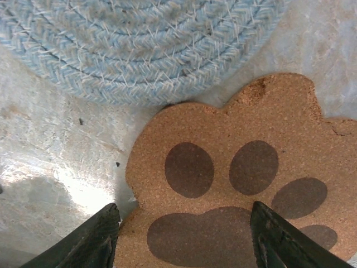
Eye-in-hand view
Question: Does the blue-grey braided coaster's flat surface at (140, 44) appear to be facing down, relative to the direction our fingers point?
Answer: No

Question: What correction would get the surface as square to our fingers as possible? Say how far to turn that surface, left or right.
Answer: Turn it 3 degrees left

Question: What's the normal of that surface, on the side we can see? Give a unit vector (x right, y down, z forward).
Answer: (0.02, 0.29, -0.96)

